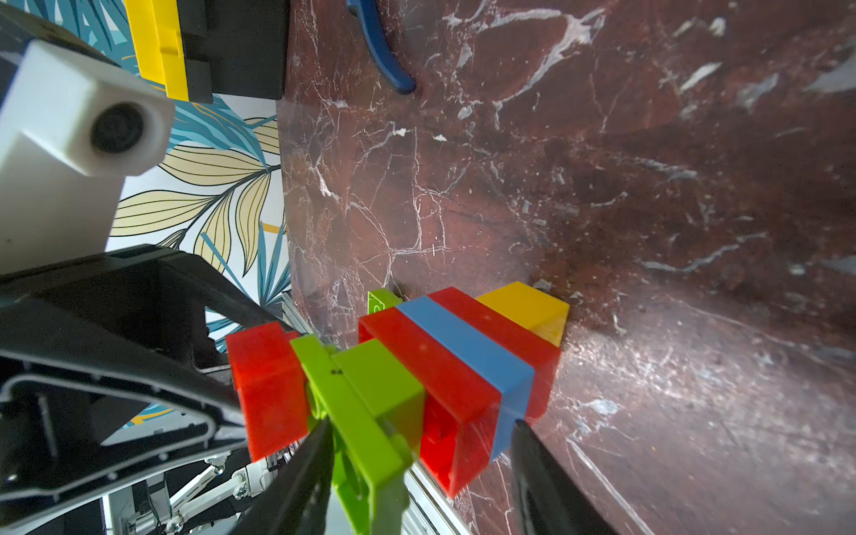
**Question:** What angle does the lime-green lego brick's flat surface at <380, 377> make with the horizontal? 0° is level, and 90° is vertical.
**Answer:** 87°

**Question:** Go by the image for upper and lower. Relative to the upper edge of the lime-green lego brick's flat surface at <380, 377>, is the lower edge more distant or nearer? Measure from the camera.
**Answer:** Nearer

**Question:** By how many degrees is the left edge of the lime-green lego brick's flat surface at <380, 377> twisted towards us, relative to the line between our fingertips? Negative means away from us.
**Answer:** 3

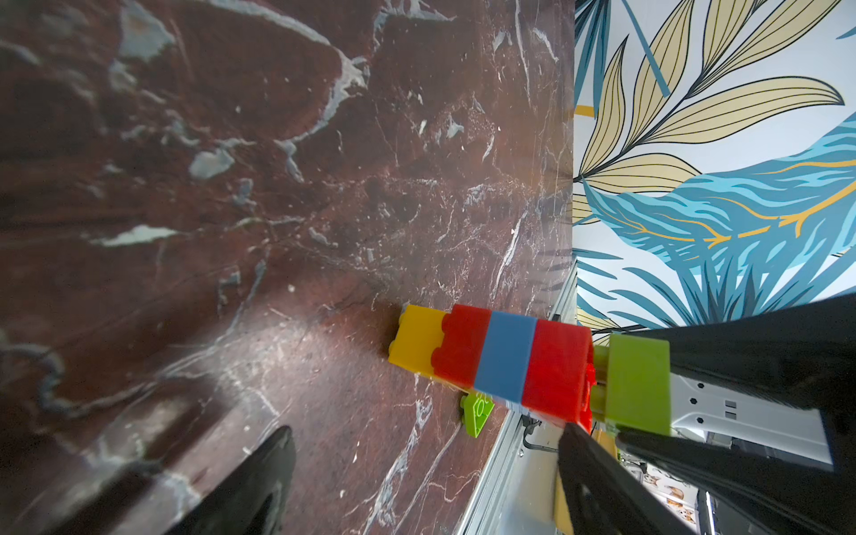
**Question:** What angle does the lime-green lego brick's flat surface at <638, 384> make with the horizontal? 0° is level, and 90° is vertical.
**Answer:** 80°

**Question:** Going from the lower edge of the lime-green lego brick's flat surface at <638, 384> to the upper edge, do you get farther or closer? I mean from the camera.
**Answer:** Farther

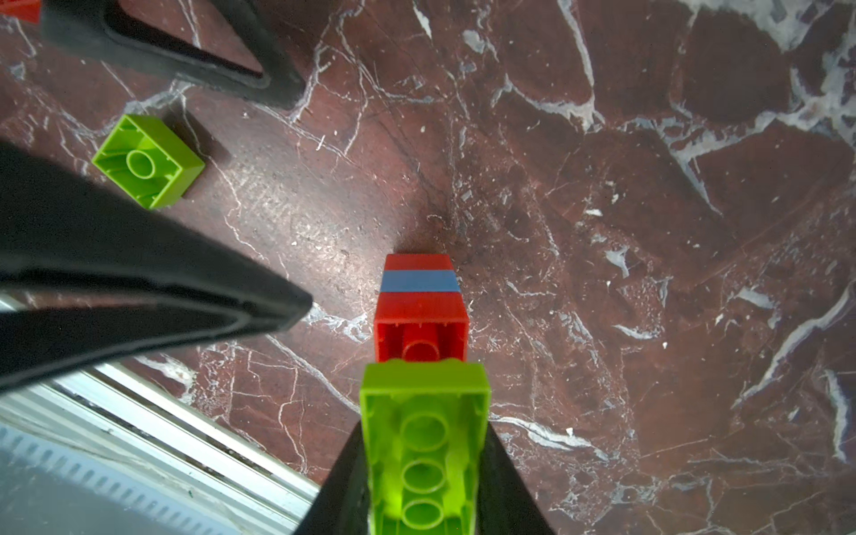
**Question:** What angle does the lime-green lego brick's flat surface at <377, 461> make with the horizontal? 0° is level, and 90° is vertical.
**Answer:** 3°

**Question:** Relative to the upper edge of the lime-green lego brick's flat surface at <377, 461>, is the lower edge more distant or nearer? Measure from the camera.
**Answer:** More distant

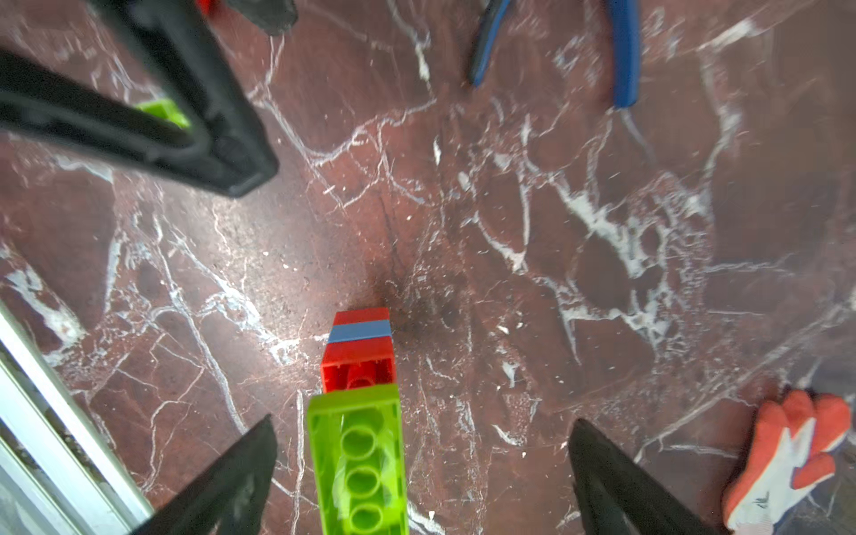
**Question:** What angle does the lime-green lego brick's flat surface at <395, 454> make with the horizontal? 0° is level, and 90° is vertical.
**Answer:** 0°

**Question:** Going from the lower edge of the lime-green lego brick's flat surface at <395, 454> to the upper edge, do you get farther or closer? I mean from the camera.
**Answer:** Closer

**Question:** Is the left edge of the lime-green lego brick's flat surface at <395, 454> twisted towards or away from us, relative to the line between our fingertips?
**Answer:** Towards

